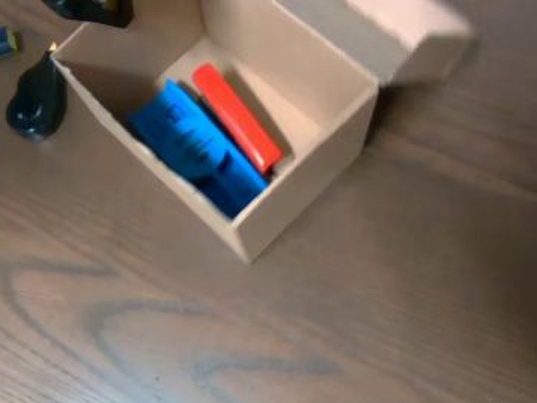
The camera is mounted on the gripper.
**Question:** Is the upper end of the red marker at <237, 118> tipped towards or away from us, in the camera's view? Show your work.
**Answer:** Ends: upper <199, 68>; lower <274, 166>
Axis, lower to upper (right, down, forward): [-0.57, -0.76, 0.32]
Result: Away

